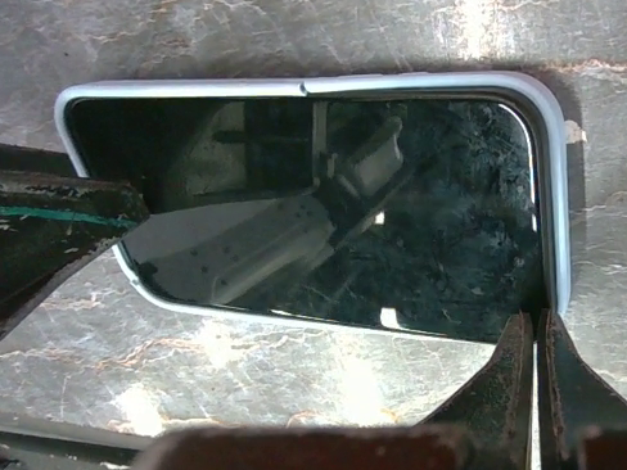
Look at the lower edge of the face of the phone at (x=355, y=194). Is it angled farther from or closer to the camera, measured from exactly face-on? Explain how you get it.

Normal (right, down, forward): (-0.53, 0.42, -0.74)
Result: Farther

